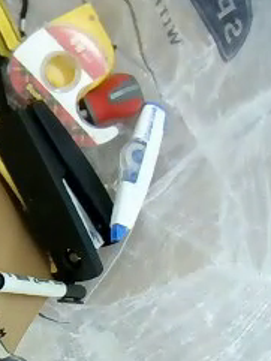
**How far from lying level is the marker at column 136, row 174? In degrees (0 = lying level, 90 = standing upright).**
3°

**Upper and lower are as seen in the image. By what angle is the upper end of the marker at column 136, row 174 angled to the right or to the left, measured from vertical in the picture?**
17° right

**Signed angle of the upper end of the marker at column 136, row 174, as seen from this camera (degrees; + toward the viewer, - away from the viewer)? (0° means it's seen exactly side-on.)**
-11

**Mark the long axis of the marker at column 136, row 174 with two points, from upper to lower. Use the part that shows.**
column 156, row 104 and column 114, row 242

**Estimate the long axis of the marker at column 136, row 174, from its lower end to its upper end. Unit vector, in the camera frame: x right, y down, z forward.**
(0.31, -0.93, 0.18)

